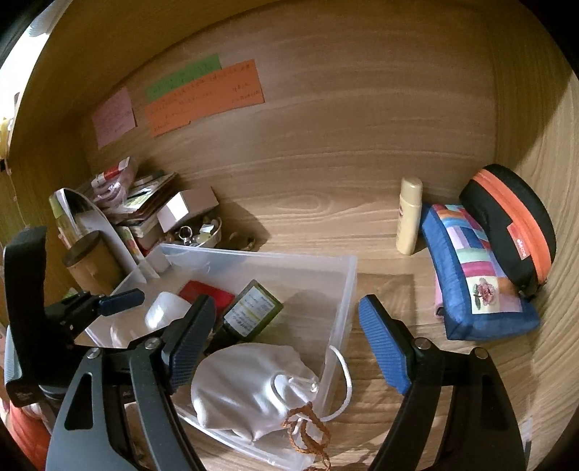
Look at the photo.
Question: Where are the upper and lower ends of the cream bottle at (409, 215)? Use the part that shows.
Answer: (412, 177) and (403, 254)

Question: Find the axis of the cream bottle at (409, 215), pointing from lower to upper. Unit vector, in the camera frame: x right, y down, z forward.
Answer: (-0.18, -0.81, -0.56)

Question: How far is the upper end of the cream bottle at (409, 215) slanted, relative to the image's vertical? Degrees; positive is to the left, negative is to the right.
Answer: -6

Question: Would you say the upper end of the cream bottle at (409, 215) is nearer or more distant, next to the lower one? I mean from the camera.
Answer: nearer

